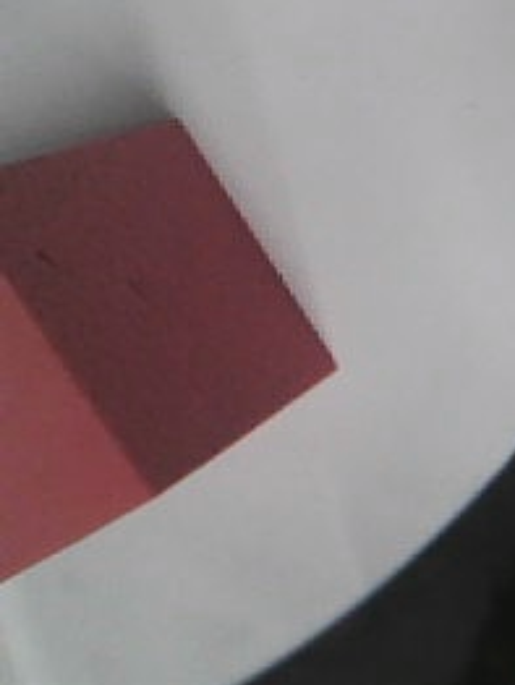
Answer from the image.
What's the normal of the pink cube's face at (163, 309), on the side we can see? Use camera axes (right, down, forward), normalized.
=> x=0.73, y=-0.34, z=-0.60
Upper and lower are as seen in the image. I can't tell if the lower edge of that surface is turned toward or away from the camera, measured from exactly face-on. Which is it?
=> toward
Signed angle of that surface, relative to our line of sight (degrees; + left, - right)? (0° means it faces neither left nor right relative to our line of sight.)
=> -48
